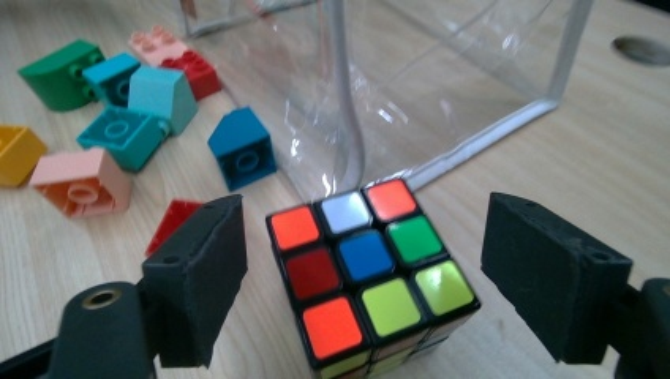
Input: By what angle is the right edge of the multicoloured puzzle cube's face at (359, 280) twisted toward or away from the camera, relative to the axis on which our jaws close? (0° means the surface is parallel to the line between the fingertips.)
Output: 0°
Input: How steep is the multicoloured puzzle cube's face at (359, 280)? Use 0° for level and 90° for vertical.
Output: 2°
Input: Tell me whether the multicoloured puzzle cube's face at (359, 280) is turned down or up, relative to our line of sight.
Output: Up
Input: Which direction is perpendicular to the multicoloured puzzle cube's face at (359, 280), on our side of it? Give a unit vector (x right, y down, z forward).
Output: (0.01, -0.58, -0.81)
